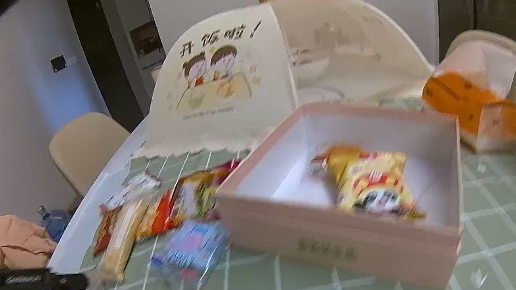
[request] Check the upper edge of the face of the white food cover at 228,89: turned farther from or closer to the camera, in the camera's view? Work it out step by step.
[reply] Normal (right, down, forward): (-0.51, -0.09, -0.86)
Result: farther
